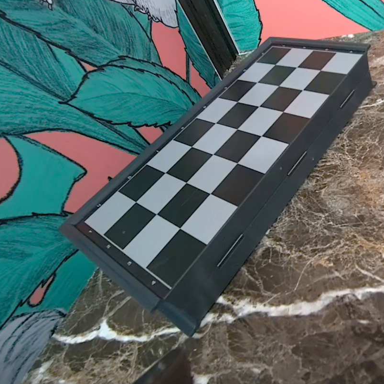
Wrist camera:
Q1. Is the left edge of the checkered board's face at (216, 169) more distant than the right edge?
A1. yes

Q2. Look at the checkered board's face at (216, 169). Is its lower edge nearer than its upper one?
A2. yes

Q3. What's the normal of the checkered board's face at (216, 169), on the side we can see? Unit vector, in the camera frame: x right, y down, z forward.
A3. [-0.52, -0.63, -0.58]

